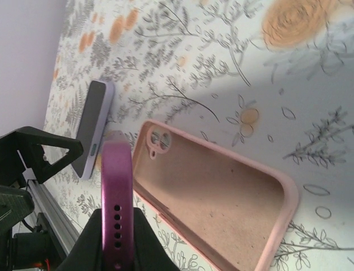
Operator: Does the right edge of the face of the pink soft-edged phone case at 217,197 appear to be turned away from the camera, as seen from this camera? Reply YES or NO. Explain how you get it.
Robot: Normal (right, down, forward): [-0.70, -0.14, -0.70]
Result: NO
